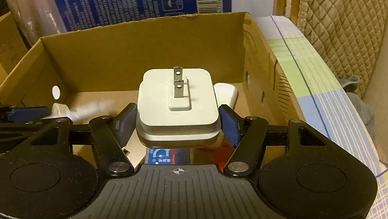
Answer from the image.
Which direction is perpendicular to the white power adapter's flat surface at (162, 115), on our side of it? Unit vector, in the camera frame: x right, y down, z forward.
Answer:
x=0.06, y=-0.59, z=-0.81
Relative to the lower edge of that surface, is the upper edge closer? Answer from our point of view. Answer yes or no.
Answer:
No.
